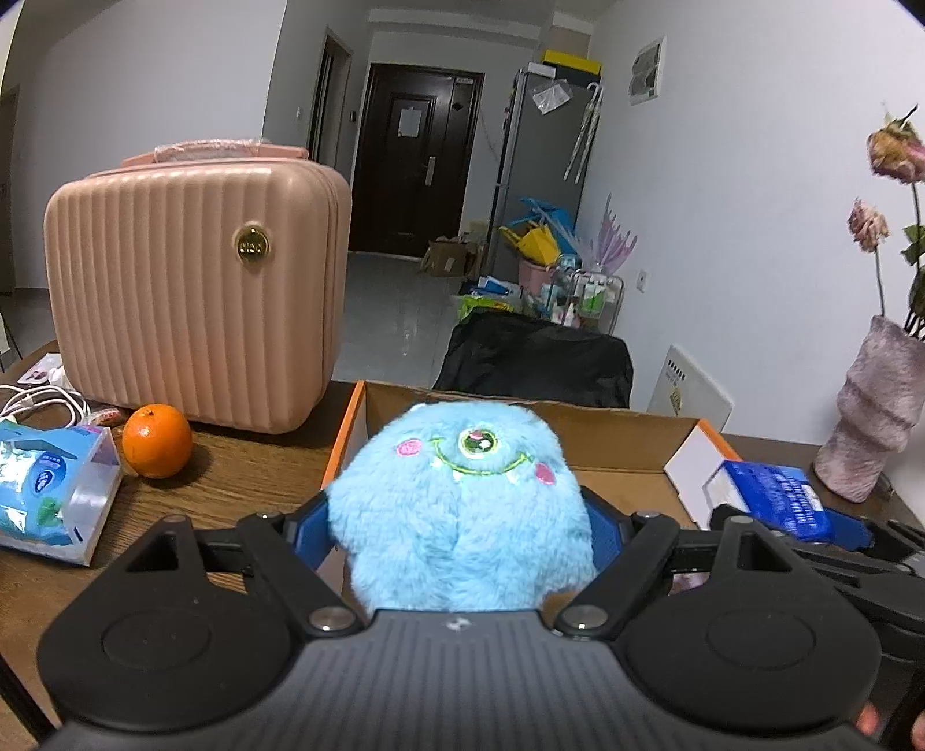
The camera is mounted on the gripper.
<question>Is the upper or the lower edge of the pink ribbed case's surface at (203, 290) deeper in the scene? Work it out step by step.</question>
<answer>Normal (right, down, forward): (0.04, 0.45, -0.89)
Result: lower</answer>
